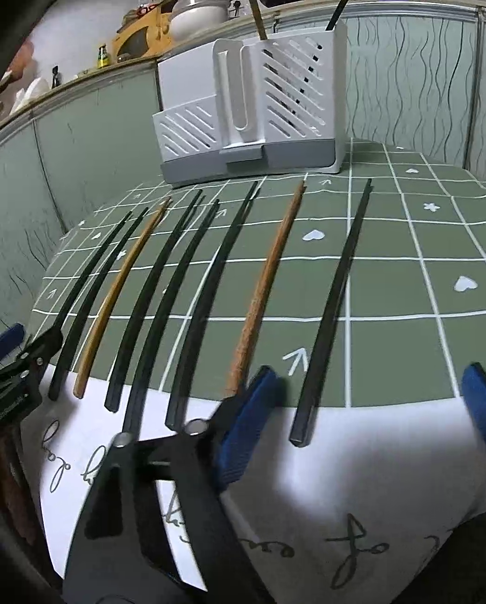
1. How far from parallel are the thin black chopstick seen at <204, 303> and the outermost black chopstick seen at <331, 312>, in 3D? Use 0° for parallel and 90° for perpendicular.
13 degrees.
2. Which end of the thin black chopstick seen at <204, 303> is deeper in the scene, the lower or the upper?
The upper end.
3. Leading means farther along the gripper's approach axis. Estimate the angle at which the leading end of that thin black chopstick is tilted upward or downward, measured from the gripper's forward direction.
Upward by 32 degrees.
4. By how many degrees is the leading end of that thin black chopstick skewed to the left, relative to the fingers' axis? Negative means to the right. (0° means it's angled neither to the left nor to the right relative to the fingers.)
7
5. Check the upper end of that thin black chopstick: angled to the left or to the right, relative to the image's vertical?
To the right.
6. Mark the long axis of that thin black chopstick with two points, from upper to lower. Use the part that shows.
<257, 182> and <172, 430>
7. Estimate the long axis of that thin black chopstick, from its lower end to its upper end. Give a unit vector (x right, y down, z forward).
(0.19, -0.74, 0.65)
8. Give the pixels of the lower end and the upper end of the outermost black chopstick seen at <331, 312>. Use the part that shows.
<298, 446> and <370, 179>
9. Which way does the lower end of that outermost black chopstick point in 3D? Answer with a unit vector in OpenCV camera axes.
(-0.40, 0.73, -0.55)
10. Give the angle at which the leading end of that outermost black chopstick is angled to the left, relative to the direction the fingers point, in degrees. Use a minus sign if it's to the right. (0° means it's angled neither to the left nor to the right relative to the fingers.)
-8
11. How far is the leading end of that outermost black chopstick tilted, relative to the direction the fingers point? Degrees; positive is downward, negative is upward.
-32
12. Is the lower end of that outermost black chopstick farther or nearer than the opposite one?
Nearer.
